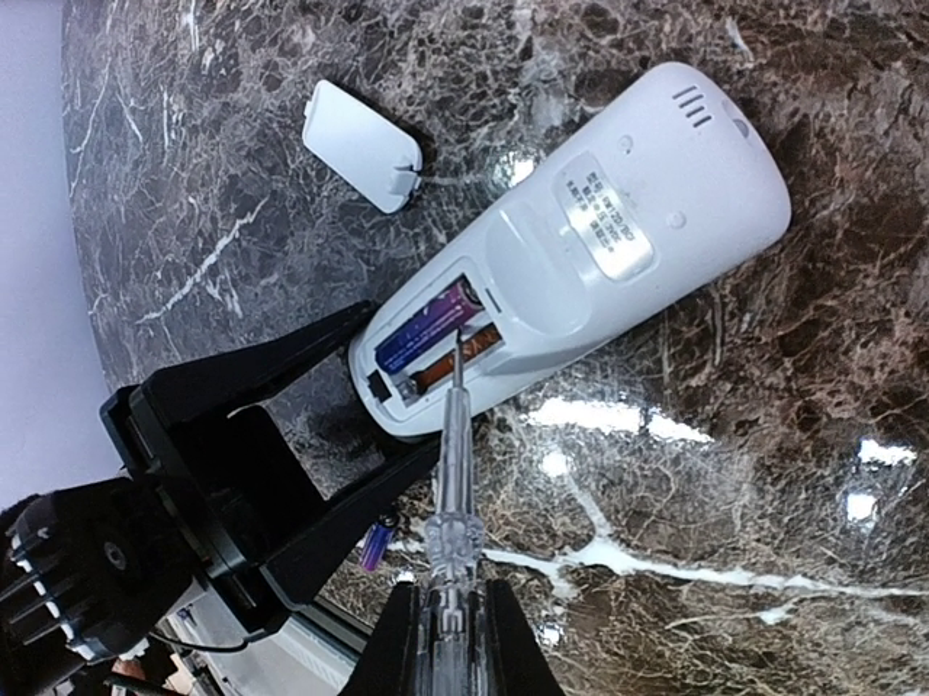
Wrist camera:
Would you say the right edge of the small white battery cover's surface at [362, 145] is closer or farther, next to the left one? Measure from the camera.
closer

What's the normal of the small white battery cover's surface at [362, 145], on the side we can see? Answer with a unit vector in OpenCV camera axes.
[-0.63, 0.27, -0.73]

